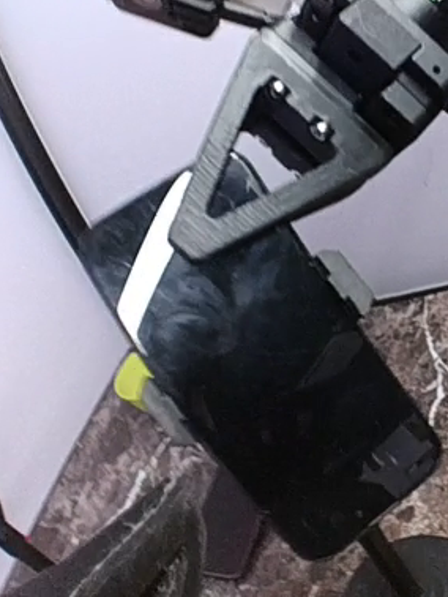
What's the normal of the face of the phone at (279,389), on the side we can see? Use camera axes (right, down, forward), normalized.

(0.03, -0.07, -1.00)

